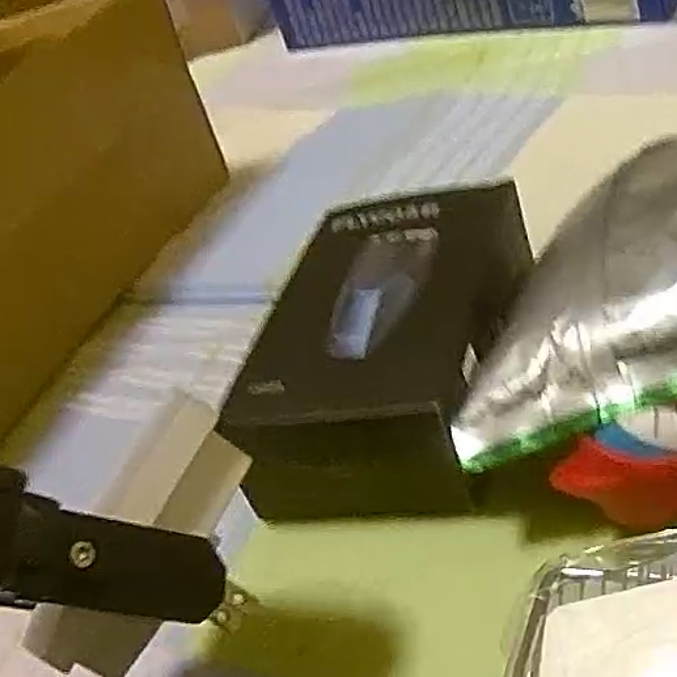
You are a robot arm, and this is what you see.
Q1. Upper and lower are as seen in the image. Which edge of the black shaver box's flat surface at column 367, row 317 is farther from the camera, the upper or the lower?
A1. The upper edge.

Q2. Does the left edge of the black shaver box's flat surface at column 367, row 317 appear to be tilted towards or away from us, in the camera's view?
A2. Away from us.

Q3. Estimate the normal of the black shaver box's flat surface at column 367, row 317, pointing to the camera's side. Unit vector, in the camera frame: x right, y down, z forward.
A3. x=-0.34, y=-0.76, z=-0.55

